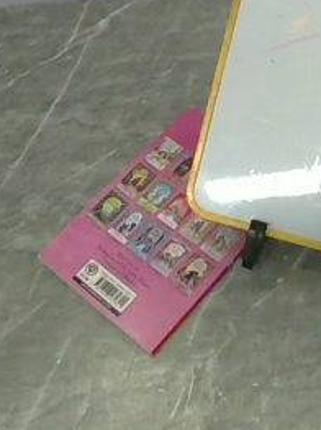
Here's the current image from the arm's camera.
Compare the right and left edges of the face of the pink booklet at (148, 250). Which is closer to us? The right edge
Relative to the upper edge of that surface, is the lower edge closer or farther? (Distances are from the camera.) Closer
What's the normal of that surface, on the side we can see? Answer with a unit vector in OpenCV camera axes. x=-0.13, y=-0.48, z=-0.87
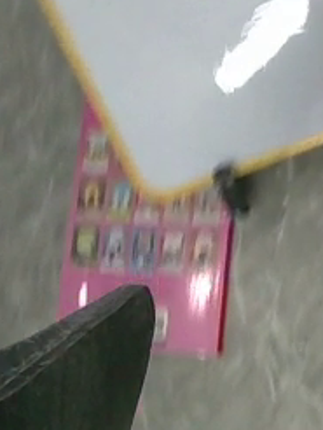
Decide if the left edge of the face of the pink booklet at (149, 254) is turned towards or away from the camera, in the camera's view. Away from the camera
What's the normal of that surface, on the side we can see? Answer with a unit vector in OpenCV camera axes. x=-0.49, y=-0.14, z=-0.86
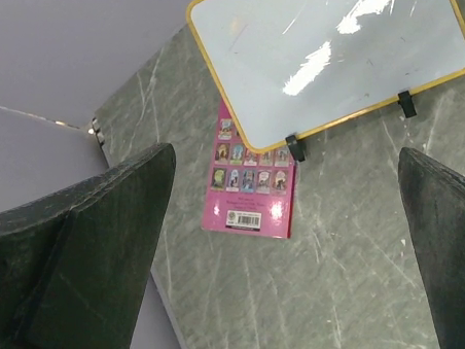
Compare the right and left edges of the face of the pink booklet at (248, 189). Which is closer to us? The right edge
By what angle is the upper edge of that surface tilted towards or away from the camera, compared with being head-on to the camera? 7 degrees away from the camera
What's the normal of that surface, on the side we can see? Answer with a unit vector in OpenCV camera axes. x=-0.52, y=-0.14, z=-0.84
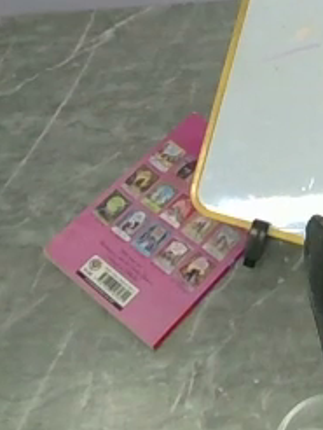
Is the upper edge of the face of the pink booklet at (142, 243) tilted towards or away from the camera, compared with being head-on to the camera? Away from the camera
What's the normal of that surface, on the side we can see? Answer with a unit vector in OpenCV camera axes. x=-0.09, y=-0.52, z=-0.85
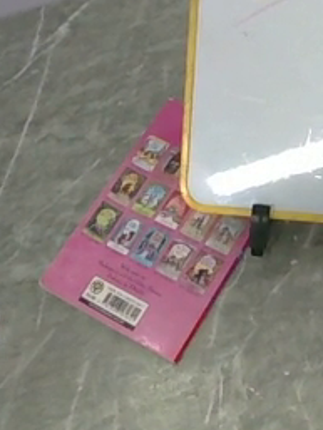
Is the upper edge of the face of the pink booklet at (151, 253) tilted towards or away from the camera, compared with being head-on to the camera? Away from the camera
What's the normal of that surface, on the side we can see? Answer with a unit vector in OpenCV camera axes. x=-0.22, y=-0.46, z=-0.86
